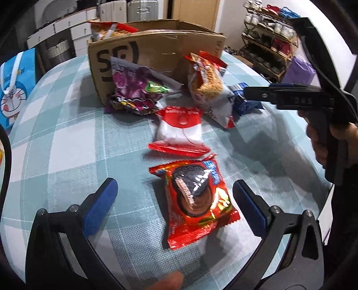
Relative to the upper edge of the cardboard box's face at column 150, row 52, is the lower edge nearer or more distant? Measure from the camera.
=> more distant
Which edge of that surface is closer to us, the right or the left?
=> left
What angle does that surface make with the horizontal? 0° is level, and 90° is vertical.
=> 89°
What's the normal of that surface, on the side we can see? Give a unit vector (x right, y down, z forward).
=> [0.42, 0.78, -0.46]
